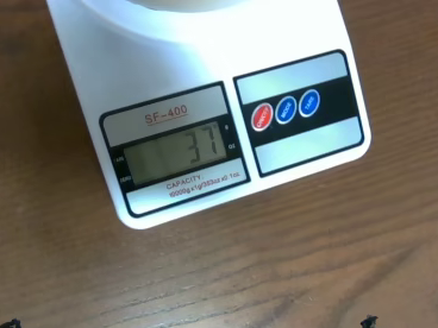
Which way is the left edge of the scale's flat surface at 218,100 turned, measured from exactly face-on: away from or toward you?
toward

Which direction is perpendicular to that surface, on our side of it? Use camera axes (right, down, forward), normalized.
[0.26, -0.03, -0.97]

